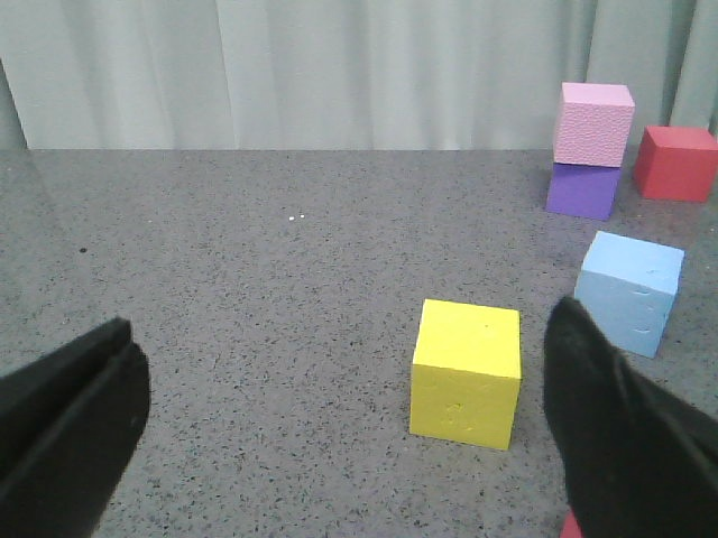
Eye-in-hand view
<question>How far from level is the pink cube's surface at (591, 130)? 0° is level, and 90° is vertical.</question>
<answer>89°</answer>
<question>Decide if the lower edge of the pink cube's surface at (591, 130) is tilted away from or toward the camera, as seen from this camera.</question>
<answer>away from the camera</answer>
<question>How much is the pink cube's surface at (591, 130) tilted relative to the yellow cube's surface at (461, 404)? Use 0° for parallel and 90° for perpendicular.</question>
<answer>6°</answer>
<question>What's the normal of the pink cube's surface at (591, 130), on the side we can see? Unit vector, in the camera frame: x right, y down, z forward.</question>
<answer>[-0.33, 0.57, -0.75]</answer>
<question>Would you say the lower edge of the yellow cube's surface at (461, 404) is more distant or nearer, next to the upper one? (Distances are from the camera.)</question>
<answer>more distant</answer>
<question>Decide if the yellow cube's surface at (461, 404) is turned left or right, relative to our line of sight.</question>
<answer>left</answer>
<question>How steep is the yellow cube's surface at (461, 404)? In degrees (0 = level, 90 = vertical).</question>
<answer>90°</answer>
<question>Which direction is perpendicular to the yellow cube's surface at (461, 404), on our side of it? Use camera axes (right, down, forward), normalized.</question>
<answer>[-0.24, 0.57, -0.79]</answer>
